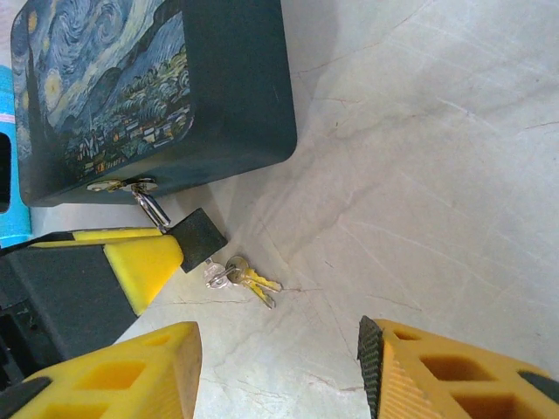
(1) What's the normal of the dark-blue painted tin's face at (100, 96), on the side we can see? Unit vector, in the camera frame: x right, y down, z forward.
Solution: (-0.57, -0.01, -0.82)
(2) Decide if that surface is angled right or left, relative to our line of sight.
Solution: Left
